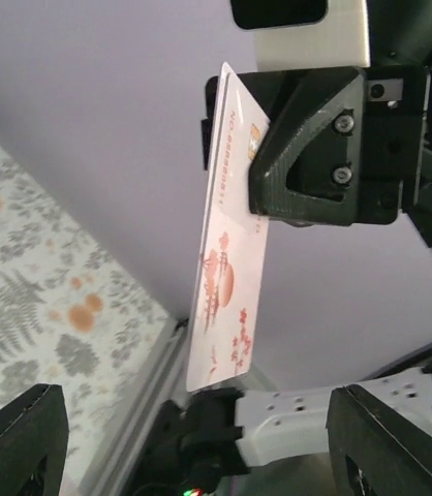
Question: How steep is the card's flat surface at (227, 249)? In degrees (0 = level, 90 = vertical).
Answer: 40 deg

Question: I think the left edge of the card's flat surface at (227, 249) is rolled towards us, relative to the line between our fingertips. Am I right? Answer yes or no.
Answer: yes

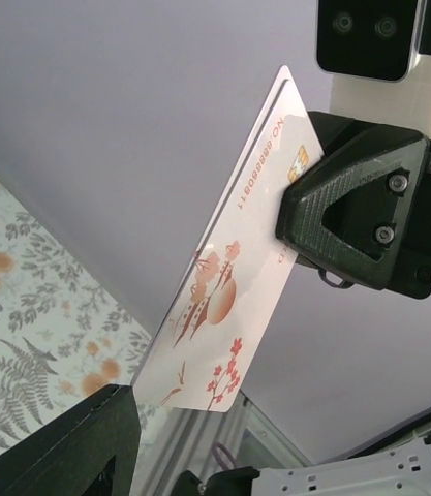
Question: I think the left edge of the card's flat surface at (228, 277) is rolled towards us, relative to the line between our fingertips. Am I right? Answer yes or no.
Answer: yes

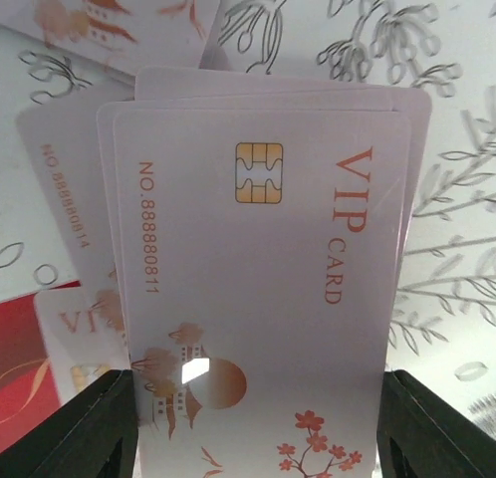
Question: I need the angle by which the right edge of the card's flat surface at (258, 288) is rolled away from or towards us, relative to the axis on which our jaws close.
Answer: 1 deg towards

